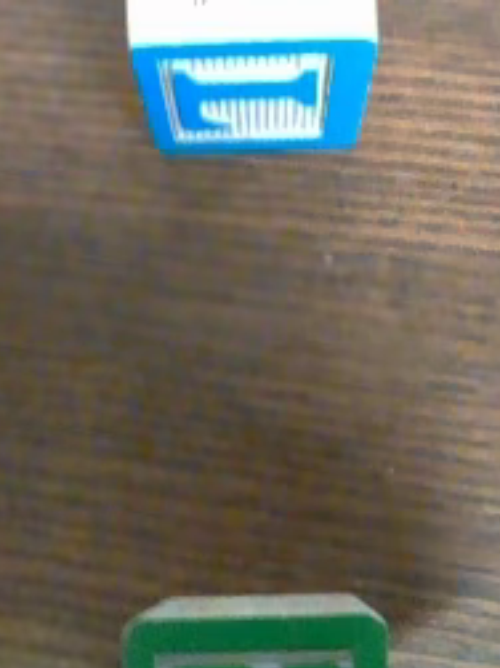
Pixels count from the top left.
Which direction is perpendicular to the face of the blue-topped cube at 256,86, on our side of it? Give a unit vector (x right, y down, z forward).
[0.03, 0.97, -0.24]

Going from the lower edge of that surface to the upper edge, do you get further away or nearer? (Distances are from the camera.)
Nearer.

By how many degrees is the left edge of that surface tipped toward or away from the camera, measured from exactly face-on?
3 degrees toward.

